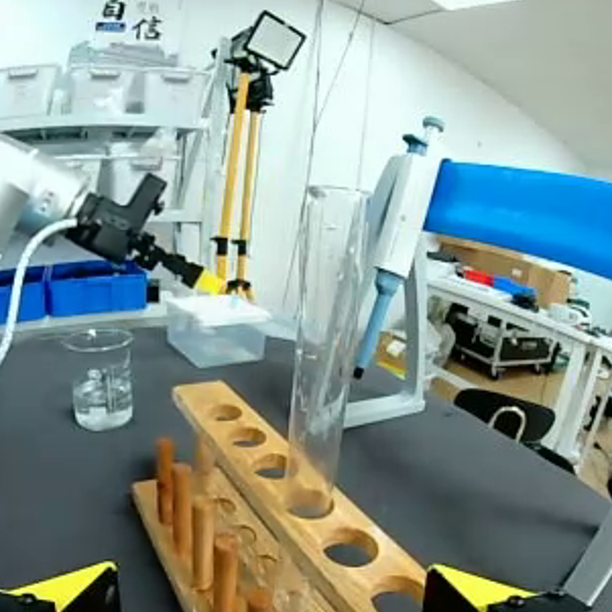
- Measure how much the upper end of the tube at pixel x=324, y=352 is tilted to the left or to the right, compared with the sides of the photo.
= 6 degrees right
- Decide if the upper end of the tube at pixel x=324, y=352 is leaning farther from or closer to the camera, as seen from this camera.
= Closer
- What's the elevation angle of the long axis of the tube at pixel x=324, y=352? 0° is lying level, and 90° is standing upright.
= 88 degrees
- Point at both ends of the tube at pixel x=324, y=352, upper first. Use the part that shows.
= x=339, y=188 and x=304, y=517
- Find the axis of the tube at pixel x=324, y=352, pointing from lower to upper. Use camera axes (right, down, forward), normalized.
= [0.08, -0.97, -0.22]
